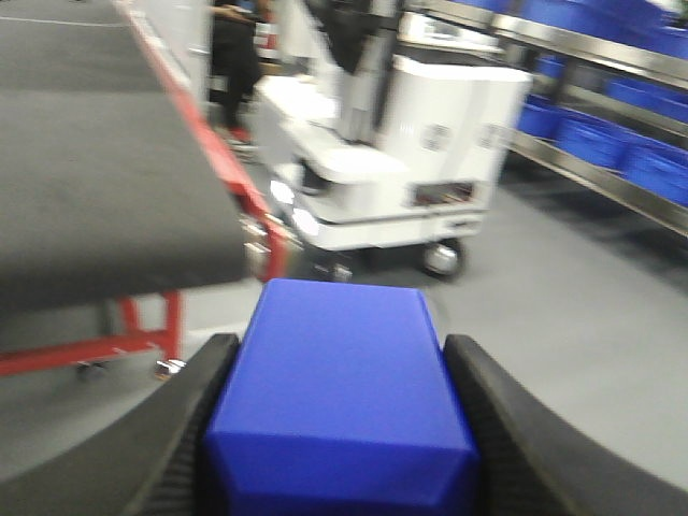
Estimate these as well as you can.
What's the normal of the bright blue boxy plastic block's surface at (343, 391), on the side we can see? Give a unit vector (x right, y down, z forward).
(0.08, -0.94, -0.34)
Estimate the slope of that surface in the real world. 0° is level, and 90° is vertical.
12°.
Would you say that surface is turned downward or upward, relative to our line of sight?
Up.
